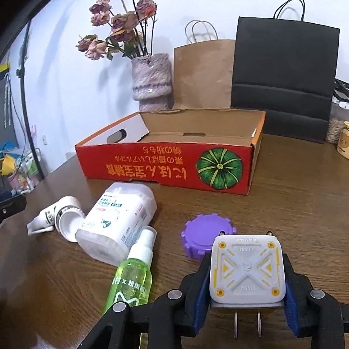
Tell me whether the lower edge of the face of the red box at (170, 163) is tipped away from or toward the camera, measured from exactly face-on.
Away
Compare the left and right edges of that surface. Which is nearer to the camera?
Right
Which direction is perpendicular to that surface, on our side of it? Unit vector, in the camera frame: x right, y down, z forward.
(-0.42, 0.54, -0.73)
